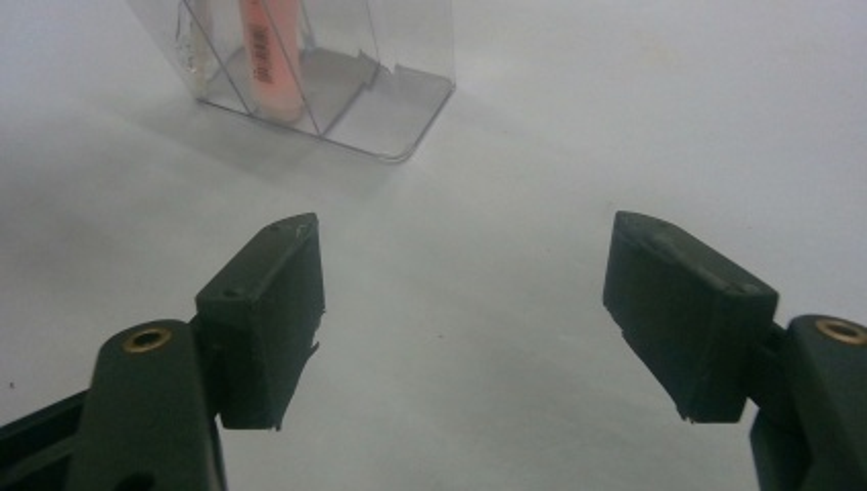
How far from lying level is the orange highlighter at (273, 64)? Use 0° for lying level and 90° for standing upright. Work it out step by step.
Ends: upper (265, 0); lower (280, 122)
Axis, lower to upper (right, down, forward): [0.23, -0.36, -0.90]
Up: [-0.08, -0.53, -0.85]
Result: 69°.

